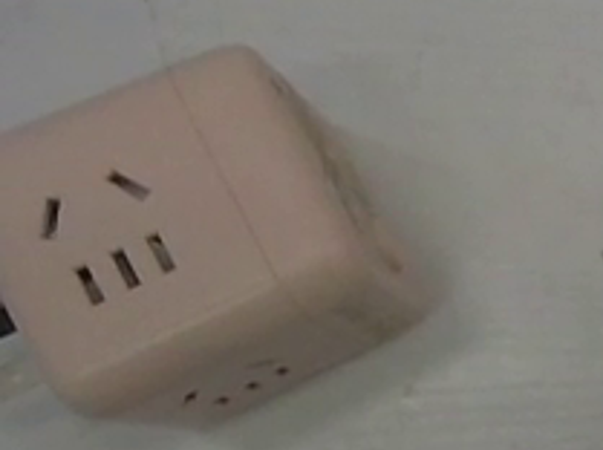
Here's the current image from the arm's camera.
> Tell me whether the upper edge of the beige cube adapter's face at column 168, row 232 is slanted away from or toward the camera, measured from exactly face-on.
Away from the camera.
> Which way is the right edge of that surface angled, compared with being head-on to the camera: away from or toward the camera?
Toward the camera.
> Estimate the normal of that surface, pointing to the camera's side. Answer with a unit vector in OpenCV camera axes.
(-0.28, -0.21, -0.94)
